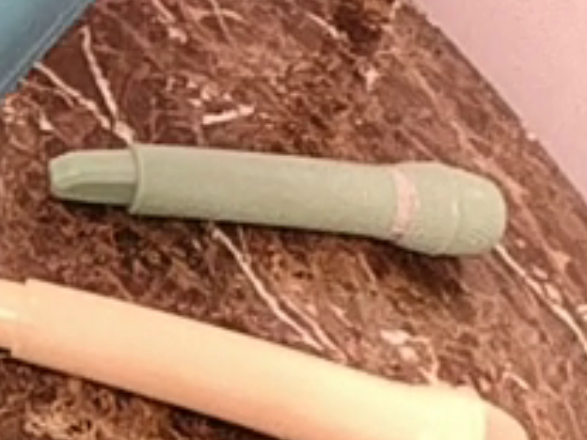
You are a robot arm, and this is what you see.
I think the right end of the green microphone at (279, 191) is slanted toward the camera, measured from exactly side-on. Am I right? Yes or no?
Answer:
No
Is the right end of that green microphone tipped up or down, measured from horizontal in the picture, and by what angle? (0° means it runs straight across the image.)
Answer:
Down by 5 degrees
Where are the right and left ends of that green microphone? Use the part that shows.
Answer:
(506, 218) and (52, 177)
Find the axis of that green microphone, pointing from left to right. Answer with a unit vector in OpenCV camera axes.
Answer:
(0.90, 0.05, 0.43)
